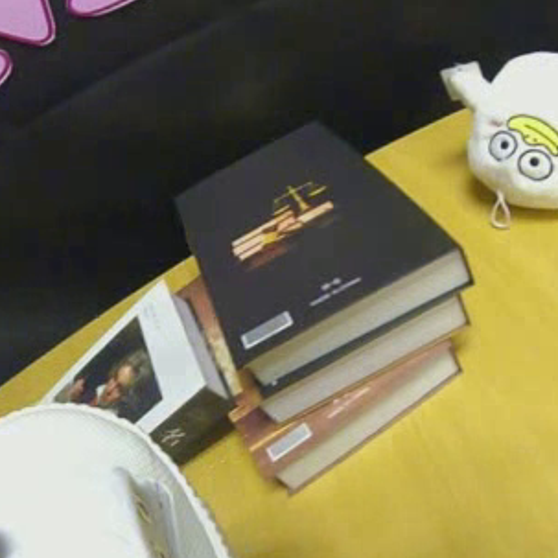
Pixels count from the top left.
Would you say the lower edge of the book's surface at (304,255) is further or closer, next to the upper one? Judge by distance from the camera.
closer
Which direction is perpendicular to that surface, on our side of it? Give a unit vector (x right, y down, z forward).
x=-0.44, y=-0.67, z=-0.60
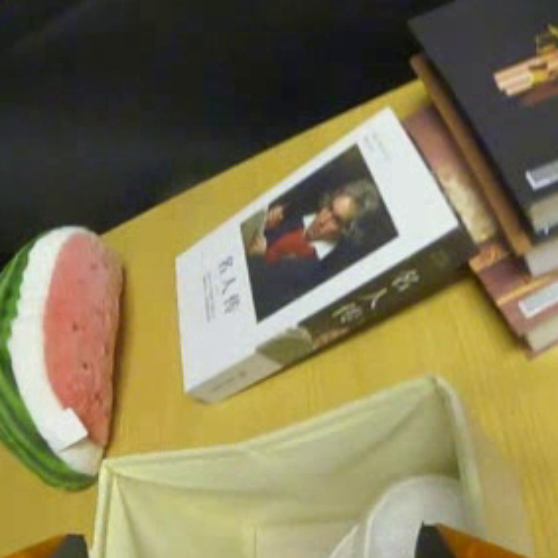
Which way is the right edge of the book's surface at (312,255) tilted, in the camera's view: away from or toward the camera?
toward
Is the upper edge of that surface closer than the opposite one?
nope
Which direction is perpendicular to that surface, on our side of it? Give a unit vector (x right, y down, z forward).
x=-0.64, y=-0.45, z=-0.62
